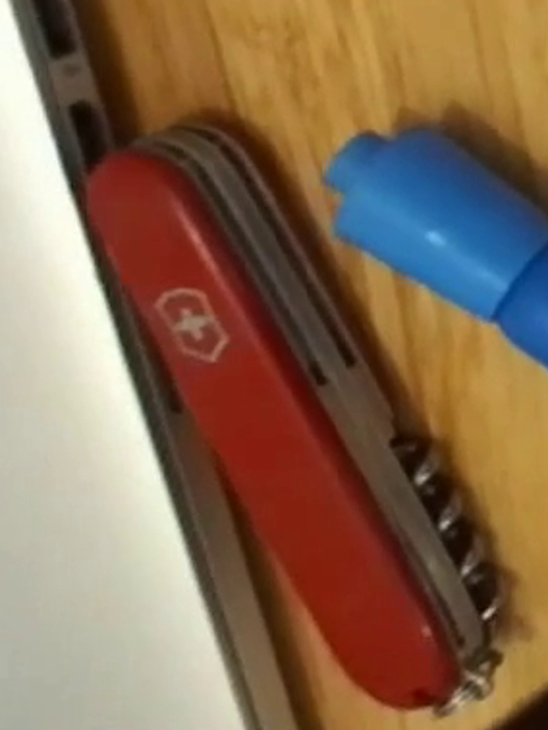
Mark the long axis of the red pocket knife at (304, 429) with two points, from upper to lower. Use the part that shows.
(141, 140) and (463, 709)

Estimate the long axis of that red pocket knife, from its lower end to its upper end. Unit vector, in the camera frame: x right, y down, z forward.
(-0.46, -0.88, -0.14)

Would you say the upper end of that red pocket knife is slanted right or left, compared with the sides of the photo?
left

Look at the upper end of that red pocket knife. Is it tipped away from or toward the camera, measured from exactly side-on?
toward

